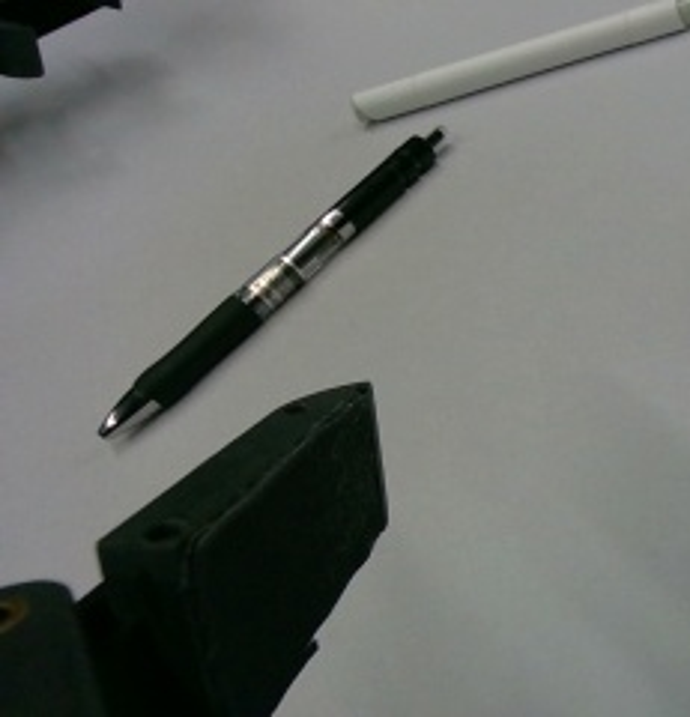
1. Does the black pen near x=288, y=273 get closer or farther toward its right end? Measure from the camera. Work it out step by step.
Ends: right x=444, y=133; left x=105, y=438
Axis, left to right (right, down, forward): x=0.67, y=-0.73, z=0.14
Result: Farther.
